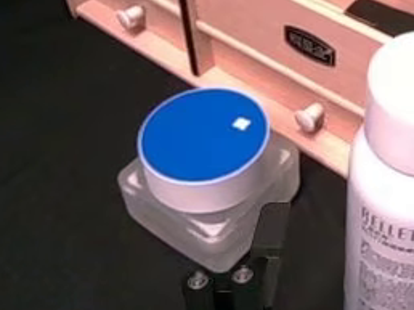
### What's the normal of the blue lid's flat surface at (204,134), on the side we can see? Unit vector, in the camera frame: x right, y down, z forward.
[-0.16, -0.65, -0.75]

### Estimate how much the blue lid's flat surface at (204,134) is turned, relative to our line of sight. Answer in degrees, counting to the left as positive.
13

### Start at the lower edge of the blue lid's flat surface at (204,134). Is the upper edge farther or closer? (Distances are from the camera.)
farther

